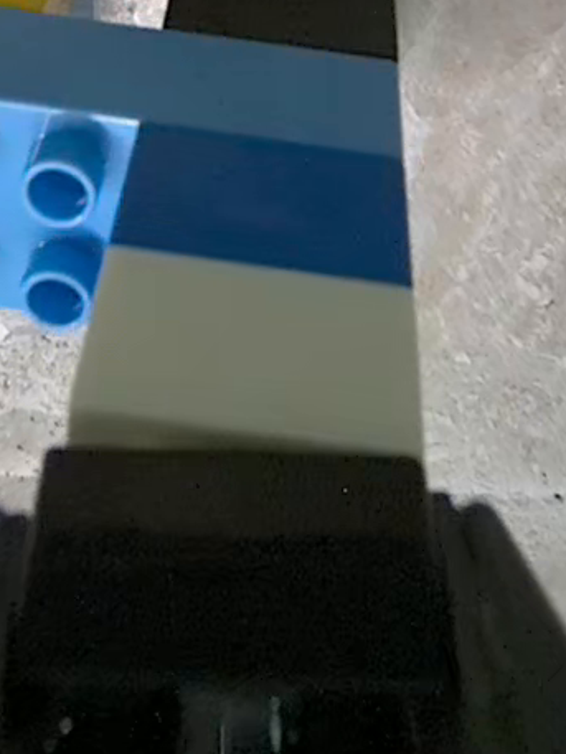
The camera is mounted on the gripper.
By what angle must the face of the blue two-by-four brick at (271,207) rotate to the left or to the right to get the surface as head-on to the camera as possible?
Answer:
turn it 8 degrees left
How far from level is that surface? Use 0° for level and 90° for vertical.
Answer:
85 degrees
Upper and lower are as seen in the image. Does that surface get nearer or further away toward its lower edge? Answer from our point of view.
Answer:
nearer
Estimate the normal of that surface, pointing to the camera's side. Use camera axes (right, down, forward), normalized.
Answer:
[0.09, -0.72, -0.69]
